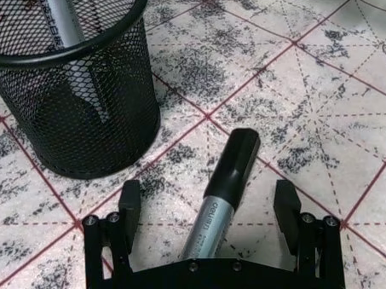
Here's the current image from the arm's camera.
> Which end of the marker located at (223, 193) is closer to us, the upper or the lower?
the lower end
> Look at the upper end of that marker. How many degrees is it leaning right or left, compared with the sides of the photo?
22° right
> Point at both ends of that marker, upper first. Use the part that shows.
(249, 128) and (195, 265)
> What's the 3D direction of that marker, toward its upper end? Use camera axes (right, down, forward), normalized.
[0.41, -0.81, 0.41]
